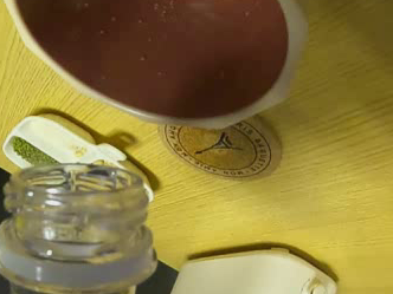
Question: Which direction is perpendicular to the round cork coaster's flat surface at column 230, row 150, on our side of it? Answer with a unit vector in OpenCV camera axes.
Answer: x=-0.27, y=0.80, z=-0.53

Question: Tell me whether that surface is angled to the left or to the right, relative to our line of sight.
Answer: Left.

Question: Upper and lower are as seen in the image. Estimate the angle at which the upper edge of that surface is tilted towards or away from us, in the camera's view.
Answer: 56° towards.

